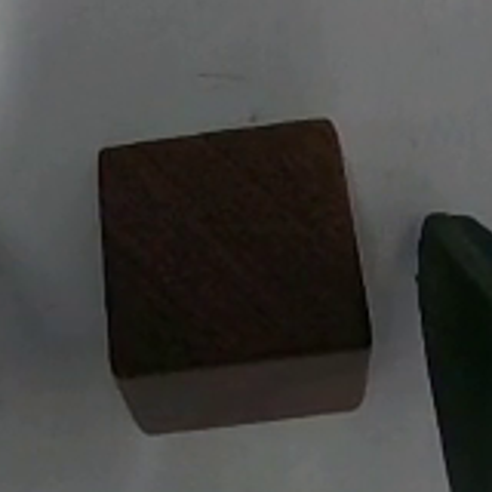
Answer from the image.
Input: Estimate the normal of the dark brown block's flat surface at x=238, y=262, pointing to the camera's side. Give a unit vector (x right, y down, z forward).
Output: x=-0.05, y=-0.18, z=-0.98
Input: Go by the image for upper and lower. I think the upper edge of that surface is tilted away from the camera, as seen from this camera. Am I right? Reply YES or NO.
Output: YES
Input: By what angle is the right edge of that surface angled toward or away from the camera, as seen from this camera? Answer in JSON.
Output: {"direction": "toward", "degrees": 3}
